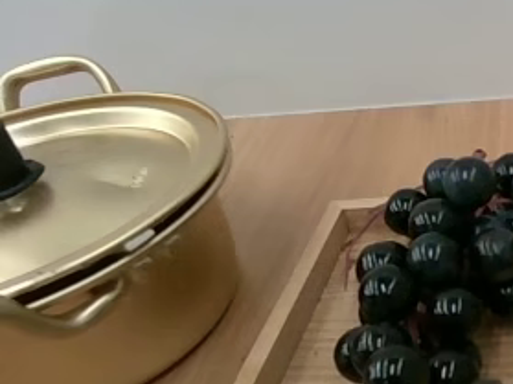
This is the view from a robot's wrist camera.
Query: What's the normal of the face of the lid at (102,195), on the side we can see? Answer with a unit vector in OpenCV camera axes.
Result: x=-0.26, y=-0.84, z=-0.49
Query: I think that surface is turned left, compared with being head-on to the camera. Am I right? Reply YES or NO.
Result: YES
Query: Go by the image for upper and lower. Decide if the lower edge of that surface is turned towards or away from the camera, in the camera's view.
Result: Towards the camera
